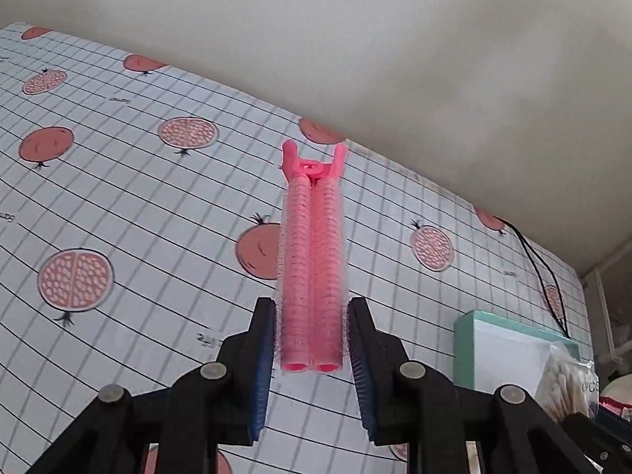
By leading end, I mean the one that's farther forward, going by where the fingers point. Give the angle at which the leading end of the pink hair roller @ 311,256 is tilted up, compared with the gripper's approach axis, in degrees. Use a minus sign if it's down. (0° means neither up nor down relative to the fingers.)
37
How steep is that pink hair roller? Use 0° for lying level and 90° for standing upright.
1 degree.
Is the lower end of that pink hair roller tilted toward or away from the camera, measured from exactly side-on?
Toward.
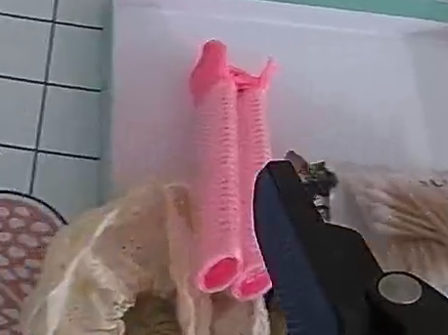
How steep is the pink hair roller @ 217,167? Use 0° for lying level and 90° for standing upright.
26 degrees.
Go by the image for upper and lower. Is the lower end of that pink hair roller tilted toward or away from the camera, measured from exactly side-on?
Toward.
